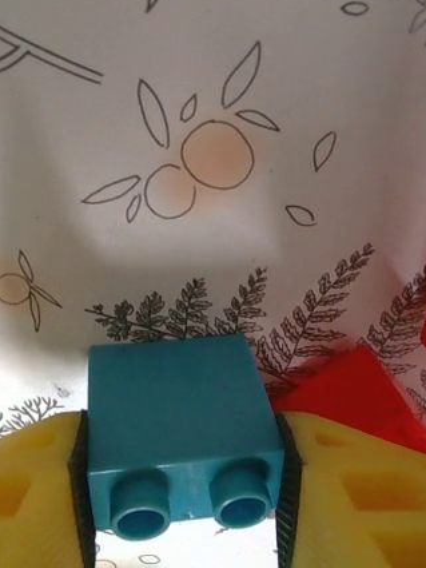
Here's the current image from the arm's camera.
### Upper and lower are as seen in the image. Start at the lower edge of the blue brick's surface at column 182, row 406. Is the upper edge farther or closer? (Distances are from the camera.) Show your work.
Normal (right, down, forward): x=0.02, y=-0.81, z=-0.59
Result: farther

